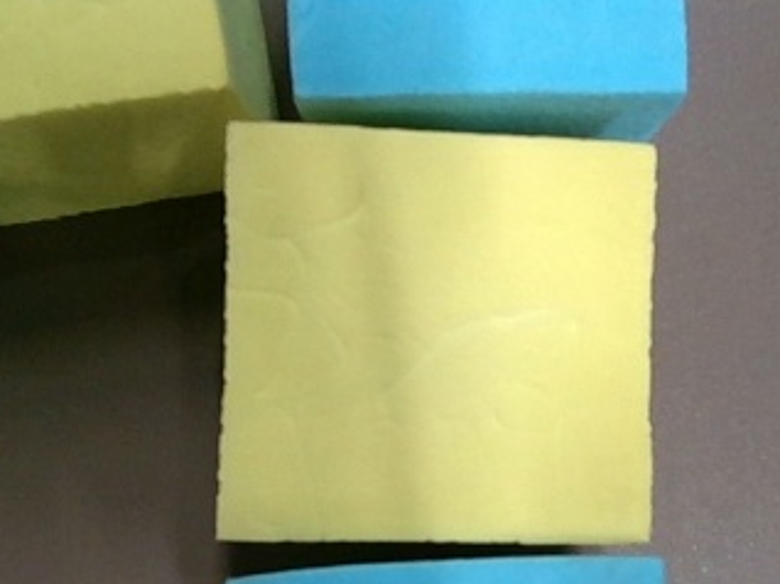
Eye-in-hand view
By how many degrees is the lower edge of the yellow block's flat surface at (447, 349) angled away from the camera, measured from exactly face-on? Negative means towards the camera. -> -4
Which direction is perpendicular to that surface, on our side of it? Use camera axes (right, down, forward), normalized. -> [-0.03, -0.13, -0.99]
